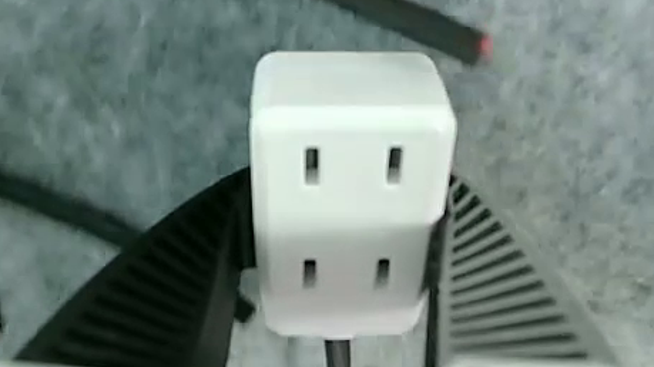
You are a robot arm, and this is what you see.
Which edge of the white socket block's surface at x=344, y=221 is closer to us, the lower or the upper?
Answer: The upper edge.
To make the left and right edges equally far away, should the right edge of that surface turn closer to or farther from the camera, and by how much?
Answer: Turn it 4° closer to the camera.
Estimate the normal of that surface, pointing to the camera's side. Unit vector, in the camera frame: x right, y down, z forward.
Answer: (0.03, 0.65, -0.76)
